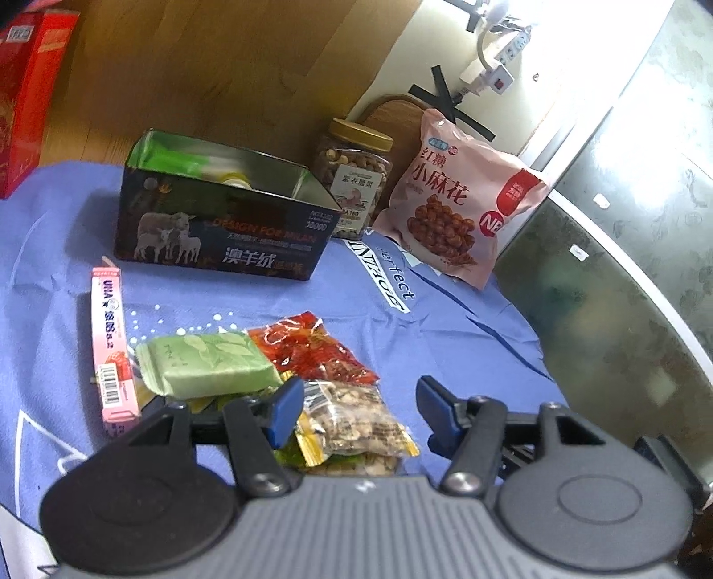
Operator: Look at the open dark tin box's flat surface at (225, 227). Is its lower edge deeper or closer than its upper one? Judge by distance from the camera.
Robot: Deeper
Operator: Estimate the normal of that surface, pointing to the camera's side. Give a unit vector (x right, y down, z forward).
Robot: (0.42, 0.63, -0.65)
